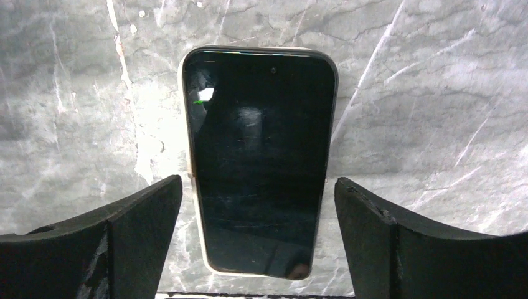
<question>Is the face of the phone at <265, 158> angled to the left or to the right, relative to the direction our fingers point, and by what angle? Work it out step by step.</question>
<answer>Normal (right, down, forward): x=-0.06, y=0.46, z=-0.89
Fingers: x=0.02, y=-0.77, z=0.64
Result: Left by 2°</answer>
